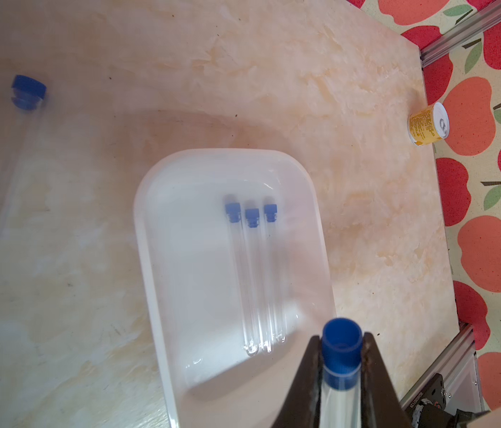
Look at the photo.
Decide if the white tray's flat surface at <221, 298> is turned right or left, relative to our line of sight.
Right.

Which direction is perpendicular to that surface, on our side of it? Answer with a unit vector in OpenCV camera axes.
[0.35, -0.08, -0.93]

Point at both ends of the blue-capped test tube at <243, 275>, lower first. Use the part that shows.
<255, 354> and <232, 202>

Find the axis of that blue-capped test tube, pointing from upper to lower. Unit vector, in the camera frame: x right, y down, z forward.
[0.15, 0.99, -0.02]

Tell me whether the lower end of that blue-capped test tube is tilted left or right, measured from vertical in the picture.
Right.

